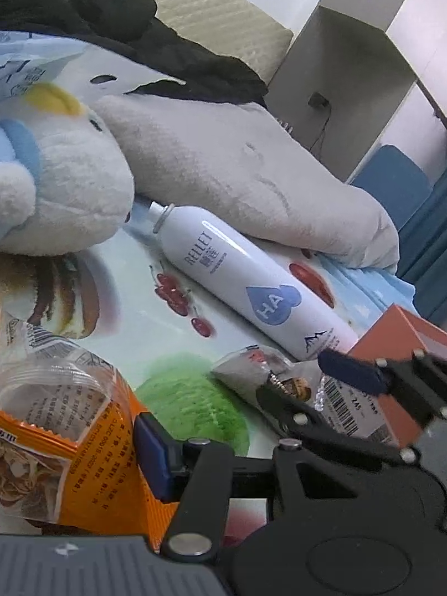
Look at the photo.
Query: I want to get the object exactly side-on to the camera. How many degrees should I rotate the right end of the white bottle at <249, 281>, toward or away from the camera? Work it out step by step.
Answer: Ends: right <342, 360>; left <149, 209>
Axis, left to right (right, down, forward): (0.80, 0.59, 0.12)
Result: Turn it 9 degrees toward the camera.
